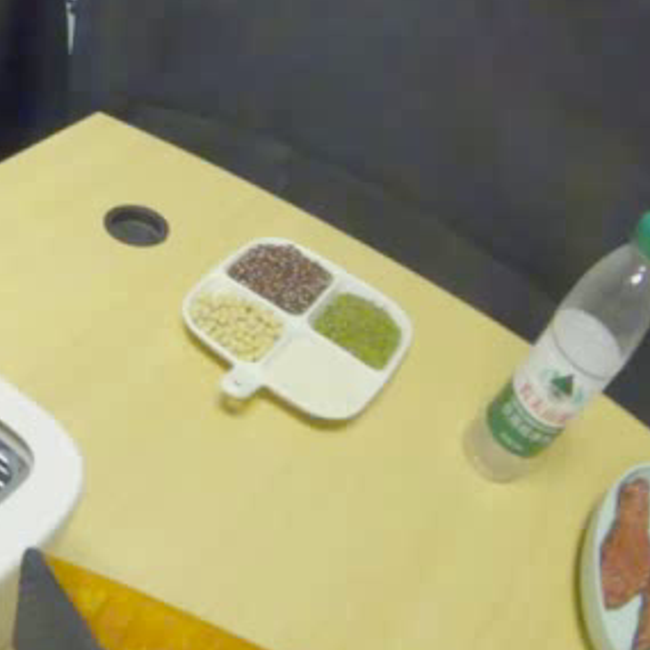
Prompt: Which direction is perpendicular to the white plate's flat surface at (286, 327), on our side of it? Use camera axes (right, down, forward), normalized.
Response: [0.35, -0.65, -0.68]

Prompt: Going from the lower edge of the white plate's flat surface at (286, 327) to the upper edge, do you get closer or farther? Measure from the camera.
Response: Farther

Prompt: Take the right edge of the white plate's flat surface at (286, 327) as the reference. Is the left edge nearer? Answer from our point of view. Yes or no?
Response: Yes

